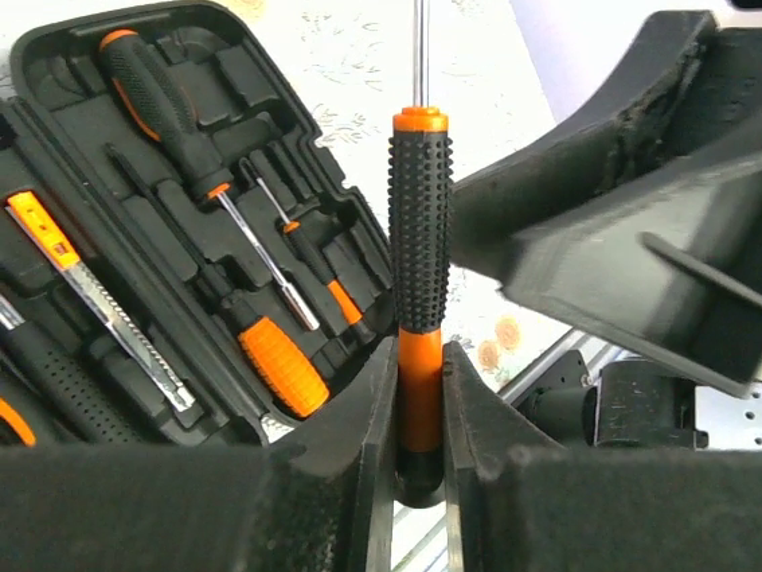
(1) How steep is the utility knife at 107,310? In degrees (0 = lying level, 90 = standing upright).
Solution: 5 degrees
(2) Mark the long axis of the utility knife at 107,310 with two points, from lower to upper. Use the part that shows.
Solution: 190,408 and 12,197
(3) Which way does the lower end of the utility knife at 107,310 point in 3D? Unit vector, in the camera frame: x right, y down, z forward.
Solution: (0.54, 0.81, 0.22)
